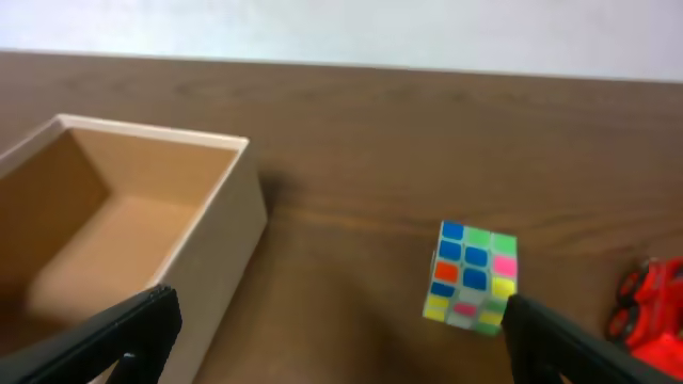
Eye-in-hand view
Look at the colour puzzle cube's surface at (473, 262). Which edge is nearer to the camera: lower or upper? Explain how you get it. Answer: Normal (right, down, forward): (-0.03, -0.69, -0.72)
Result: lower
